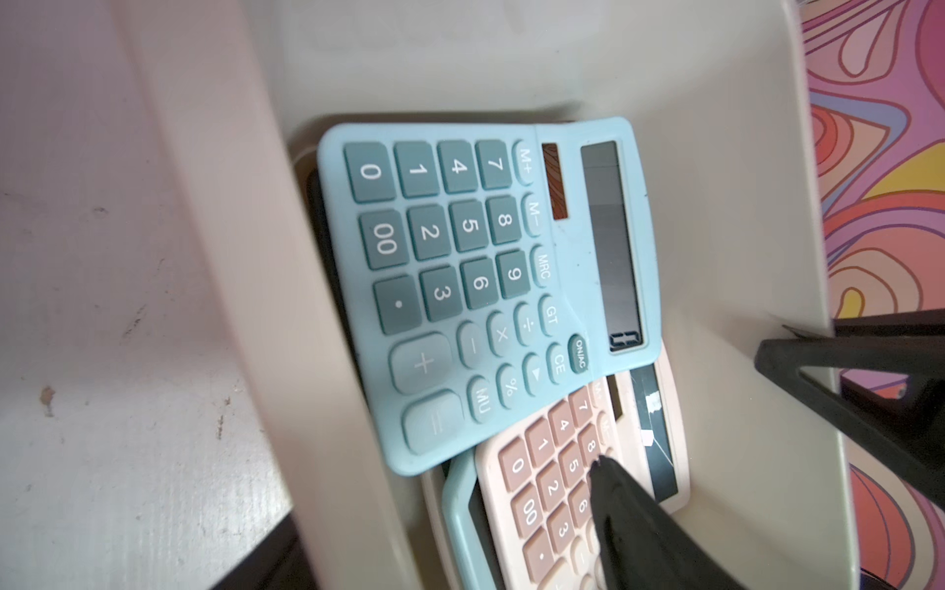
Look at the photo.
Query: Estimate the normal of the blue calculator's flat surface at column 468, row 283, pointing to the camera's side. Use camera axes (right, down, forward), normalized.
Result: x=0.53, y=-0.06, z=-0.85
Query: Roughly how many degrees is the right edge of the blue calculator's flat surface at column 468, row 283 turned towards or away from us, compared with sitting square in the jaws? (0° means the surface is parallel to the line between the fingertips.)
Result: Away by 32 deg.
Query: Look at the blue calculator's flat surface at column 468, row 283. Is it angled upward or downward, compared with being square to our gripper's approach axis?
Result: Up.
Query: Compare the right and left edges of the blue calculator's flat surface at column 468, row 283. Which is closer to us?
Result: Left.
